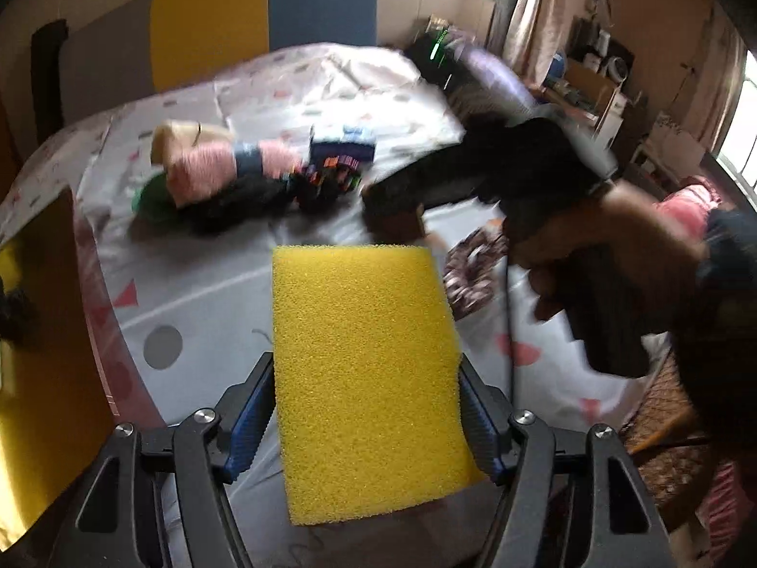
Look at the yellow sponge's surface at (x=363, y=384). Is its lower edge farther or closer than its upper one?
closer

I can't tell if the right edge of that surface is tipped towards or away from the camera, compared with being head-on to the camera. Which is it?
away

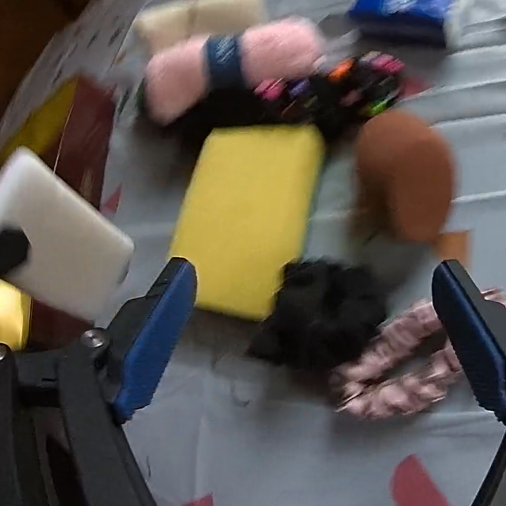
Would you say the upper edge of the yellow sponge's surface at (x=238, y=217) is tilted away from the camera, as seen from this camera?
yes

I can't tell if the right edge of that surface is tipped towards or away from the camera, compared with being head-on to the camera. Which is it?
towards

